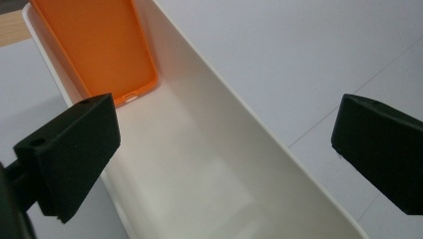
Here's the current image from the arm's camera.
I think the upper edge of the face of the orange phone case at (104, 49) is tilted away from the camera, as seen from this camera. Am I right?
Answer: no
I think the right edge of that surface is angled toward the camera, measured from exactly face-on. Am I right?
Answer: no
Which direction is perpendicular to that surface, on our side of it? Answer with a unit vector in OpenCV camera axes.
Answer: [0.57, 0.46, -0.68]
